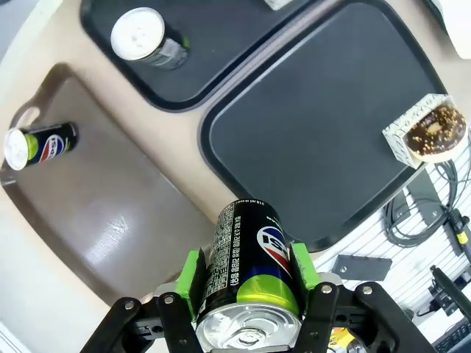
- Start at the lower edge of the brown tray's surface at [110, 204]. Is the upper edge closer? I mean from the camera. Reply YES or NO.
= YES
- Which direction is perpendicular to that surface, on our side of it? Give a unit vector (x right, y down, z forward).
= x=-0.06, y=0.29, z=-0.96
